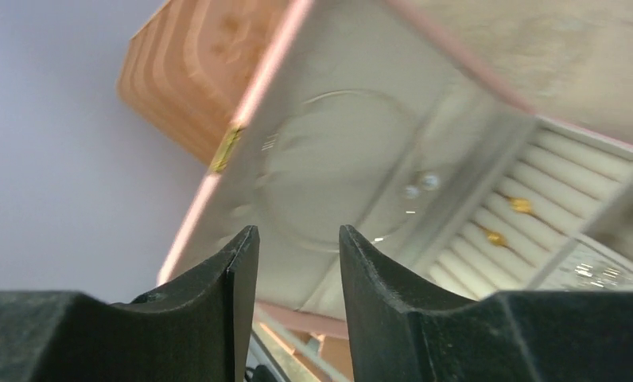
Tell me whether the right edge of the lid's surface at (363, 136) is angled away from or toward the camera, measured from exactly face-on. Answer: Away from the camera.
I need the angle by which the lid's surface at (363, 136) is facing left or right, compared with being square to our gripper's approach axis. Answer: 15 degrees right.
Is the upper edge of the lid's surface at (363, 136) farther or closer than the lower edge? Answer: Closer.
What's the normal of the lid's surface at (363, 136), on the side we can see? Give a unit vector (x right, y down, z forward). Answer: x=0.28, y=0.45, z=-0.85
